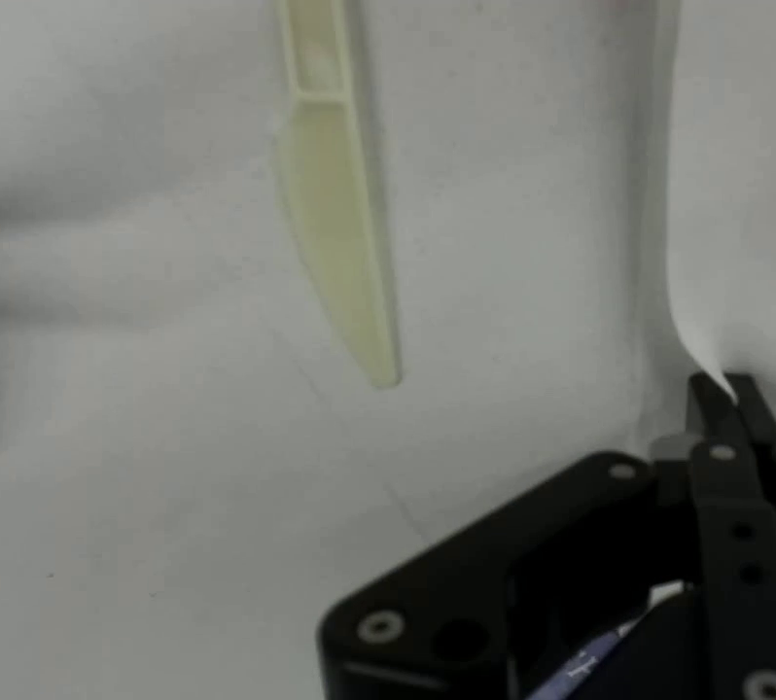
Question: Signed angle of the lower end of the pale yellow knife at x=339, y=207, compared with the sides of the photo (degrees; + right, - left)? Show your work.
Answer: Ends: lower x=369, y=390; upper x=305, y=0
Result: 9

